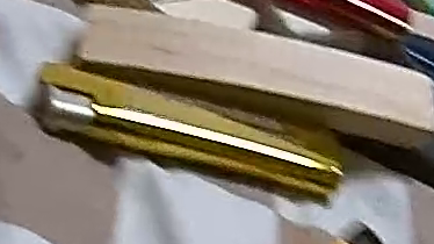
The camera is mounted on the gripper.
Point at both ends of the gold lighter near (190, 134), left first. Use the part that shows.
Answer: (35, 94) and (341, 182)
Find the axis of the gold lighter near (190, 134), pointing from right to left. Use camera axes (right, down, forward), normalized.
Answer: (-0.94, -0.25, -0.23)
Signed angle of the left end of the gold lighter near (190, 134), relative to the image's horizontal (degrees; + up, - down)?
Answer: 16
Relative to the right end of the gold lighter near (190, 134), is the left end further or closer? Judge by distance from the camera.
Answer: closer
